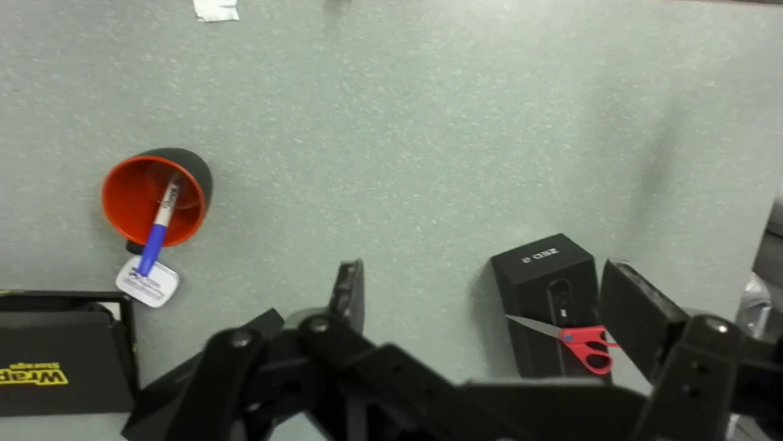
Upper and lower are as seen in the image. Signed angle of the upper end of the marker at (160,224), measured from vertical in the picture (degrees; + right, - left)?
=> 19
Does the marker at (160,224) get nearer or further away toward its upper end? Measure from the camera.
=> further away
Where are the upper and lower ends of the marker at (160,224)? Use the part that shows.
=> (177,174) and (143,276)
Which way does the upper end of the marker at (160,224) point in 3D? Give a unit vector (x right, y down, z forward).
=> [0.06, -0.88, 0.48]
